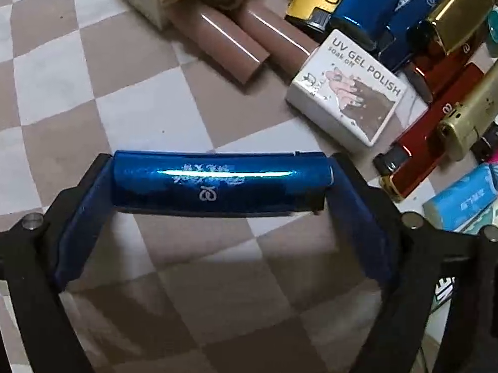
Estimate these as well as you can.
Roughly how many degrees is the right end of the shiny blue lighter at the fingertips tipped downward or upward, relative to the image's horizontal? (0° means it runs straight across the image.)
upward by 1°
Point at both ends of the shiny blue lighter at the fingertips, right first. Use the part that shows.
(333, 180) and (111, 182)
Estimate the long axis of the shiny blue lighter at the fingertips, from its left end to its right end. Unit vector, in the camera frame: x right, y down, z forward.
(1.00, -0.03, 0.06)
